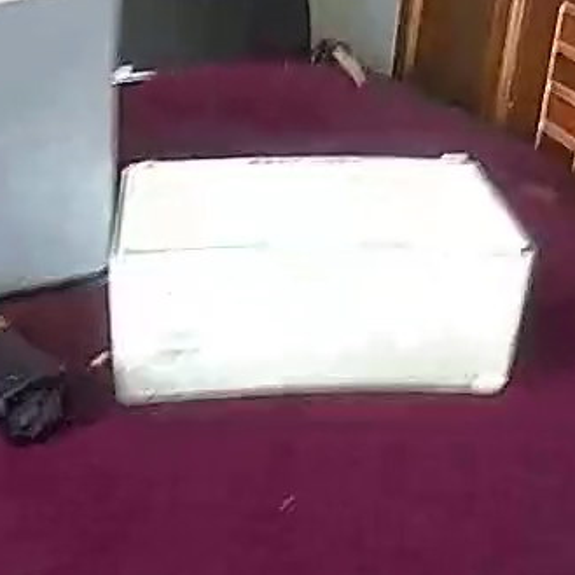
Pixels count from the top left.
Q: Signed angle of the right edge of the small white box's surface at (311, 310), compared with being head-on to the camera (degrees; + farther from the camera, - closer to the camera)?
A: 7
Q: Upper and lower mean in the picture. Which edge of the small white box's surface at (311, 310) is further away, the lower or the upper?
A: The lower edge.
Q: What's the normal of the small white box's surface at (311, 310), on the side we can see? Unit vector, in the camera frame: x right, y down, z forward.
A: x=0.09, y=0.36, z=-0.93
